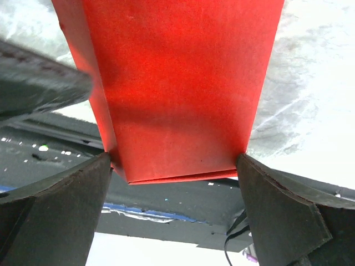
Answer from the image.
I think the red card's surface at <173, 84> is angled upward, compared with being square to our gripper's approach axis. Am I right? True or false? true
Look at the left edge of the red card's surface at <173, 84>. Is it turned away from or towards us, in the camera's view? towards us
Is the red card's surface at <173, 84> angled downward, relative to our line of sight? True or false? true
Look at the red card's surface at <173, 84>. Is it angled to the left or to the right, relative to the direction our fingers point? to the right
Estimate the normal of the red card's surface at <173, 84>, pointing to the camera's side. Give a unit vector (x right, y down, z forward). (0.16, 0.60, -0.78)
